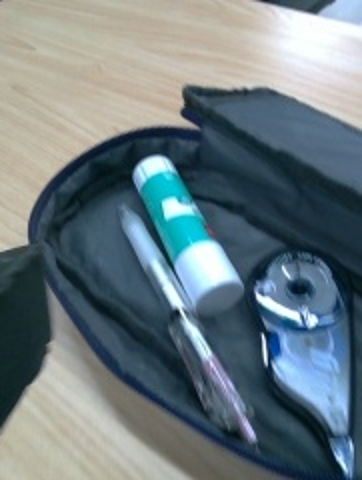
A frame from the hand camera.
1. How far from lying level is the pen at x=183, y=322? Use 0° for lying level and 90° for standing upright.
3°
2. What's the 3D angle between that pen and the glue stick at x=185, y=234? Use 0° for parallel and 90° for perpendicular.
3°
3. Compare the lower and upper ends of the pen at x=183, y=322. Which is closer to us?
the lower end
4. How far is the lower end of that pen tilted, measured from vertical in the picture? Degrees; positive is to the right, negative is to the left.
26
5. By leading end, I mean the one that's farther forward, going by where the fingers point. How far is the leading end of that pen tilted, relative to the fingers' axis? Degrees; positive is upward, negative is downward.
35
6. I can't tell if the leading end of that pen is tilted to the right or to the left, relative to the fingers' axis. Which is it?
to the left
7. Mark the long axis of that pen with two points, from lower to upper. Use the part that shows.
x=247, y=451 and x=125, y=204
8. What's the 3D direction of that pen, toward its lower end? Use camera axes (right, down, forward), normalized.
[0.40, 0.72, -0.57]
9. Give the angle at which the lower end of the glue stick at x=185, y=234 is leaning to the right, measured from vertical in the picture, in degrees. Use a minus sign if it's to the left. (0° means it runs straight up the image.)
28
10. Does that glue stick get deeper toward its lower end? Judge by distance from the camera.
no
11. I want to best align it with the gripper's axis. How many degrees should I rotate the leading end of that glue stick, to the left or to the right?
turn it to the right by 28°
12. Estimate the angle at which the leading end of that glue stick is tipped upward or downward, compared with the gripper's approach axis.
upward by 33°
